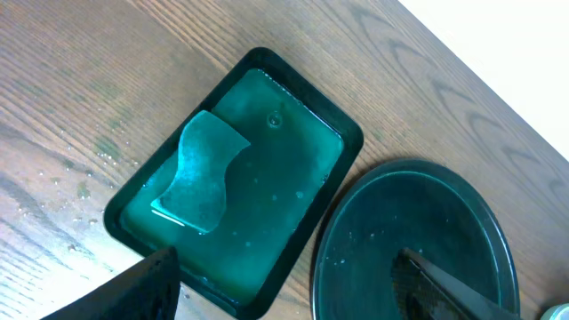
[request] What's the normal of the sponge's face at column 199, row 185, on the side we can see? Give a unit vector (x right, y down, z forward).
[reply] [0.49, -0.15, -0.86]
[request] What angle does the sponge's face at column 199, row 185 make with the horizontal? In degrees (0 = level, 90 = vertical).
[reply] 10 degrees.
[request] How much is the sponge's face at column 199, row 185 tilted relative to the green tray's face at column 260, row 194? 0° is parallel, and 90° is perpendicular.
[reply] 9 degrees.
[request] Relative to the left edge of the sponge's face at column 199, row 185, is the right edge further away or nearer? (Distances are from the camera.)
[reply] Further away.
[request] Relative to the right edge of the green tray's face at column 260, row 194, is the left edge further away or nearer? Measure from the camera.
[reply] Nearer.
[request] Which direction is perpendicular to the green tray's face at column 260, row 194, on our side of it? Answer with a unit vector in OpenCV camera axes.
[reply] [0.36, -0.21, -0.91]
